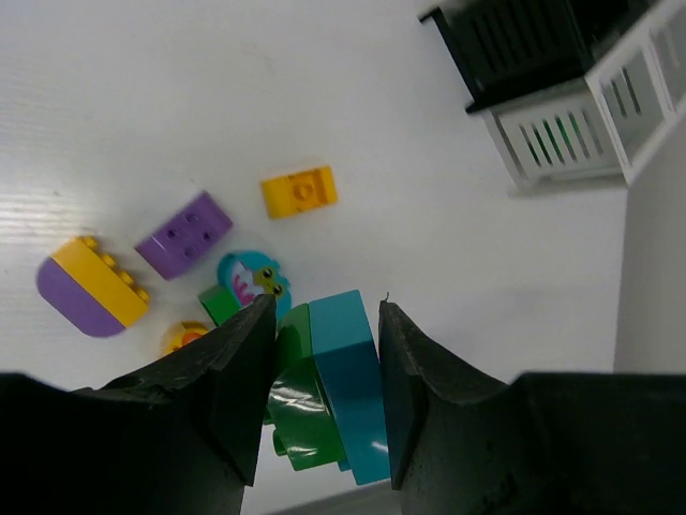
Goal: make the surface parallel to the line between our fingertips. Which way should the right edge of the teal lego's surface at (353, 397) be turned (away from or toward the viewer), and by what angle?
Turn it toward the viewer by 7°.
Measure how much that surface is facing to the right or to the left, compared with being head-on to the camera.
Right by 10°.
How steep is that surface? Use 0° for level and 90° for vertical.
29°.
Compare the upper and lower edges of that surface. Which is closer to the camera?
Upper.
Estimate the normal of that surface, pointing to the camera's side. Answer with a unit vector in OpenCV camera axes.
x=0.11, y=0.37, z=-0.92
